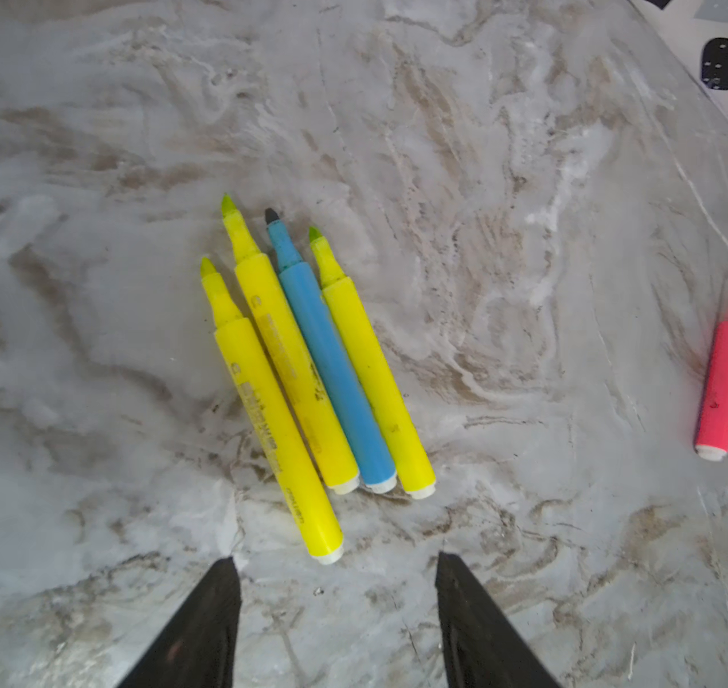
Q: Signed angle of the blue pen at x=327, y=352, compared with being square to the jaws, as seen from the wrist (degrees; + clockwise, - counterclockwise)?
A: -25
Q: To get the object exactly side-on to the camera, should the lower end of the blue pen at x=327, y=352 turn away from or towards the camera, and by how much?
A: Turn it 1 degree towards the camera
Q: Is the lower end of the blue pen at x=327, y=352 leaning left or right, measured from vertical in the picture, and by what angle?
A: 22 degrees right
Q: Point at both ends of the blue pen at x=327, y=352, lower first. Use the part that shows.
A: x=385, y=492 and x=268, y=209
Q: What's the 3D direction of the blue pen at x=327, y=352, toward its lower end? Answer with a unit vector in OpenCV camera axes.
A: x=0.40, y=0.92, z=0.04
